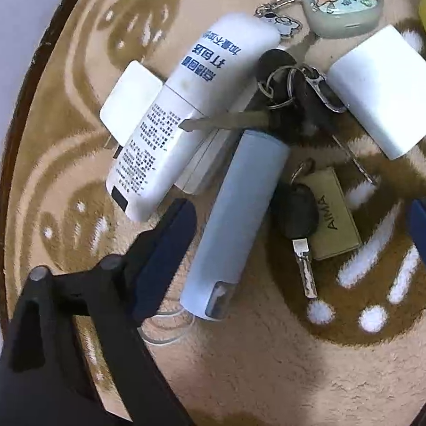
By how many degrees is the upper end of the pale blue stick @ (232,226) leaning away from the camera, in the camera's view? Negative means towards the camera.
-11
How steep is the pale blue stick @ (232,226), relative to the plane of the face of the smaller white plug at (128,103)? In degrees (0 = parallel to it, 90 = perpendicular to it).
3 degrees.
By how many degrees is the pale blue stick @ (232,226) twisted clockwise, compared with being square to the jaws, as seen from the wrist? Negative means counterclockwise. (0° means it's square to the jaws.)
24
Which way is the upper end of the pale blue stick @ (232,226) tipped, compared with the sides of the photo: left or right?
Right.
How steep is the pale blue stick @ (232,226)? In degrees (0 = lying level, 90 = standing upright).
0 degrees.
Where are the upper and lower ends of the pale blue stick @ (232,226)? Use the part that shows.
(270,134) and (197,317)
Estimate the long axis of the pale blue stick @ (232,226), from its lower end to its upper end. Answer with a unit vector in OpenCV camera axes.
x=0.38, y=-0.91, z=-0.15
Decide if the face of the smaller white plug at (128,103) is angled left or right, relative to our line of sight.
Left.
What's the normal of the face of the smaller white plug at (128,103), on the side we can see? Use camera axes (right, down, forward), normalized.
x=-0.50, y=-0.02, z=-0.86
